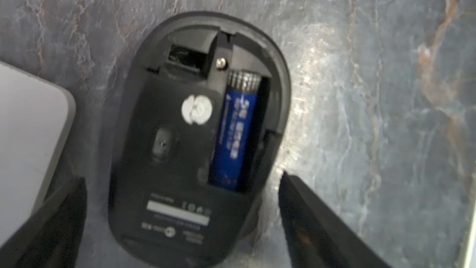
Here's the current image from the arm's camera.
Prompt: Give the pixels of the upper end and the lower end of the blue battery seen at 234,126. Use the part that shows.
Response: 245,70 and 222,188

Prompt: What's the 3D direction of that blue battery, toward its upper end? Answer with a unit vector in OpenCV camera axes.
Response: [0.24, -0.94, -0.24]

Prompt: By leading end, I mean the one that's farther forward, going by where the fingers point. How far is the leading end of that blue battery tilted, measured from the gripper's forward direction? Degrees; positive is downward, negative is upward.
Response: -63

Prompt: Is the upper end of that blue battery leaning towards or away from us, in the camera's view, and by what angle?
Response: 13° towards us

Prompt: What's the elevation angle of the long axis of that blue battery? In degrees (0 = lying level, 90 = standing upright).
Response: 7°

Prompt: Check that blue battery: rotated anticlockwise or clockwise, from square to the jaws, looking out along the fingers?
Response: clockwise

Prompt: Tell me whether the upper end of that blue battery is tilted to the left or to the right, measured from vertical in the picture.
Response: to the right

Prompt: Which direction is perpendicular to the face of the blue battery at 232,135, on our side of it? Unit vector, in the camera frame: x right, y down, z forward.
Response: [0.22, 0.29, -0.93]

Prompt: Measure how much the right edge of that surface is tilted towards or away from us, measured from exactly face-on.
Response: 12° away from us

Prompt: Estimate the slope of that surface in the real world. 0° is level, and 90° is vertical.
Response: 8°

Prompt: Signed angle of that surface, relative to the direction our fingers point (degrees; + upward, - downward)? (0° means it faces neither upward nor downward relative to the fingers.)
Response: 27

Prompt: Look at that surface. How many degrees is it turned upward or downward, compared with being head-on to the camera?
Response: 18° downward

